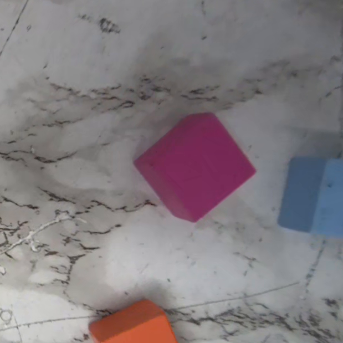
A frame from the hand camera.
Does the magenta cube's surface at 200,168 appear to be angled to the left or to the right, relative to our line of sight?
right
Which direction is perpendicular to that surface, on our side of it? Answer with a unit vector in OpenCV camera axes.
(0.52, 0.08, -0.85)
